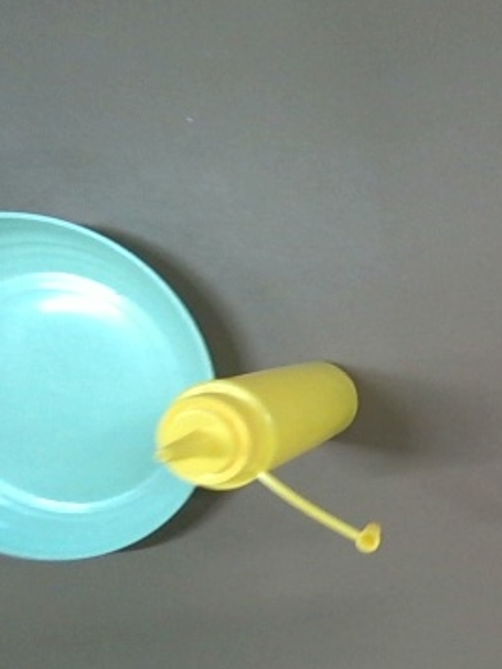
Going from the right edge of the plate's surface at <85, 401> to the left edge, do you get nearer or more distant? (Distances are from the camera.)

More distant

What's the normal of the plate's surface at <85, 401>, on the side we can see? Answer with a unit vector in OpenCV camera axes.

x=-0.40, y=0.04, z=-0.92

